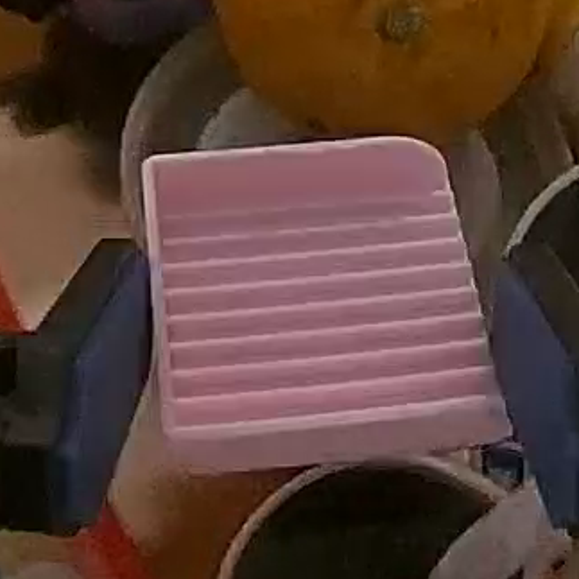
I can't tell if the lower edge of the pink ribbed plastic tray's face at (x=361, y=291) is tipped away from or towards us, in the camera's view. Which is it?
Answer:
towards
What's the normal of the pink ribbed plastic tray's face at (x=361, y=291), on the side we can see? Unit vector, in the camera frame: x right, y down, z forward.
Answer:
(-0.04, -0.55, -0.84)
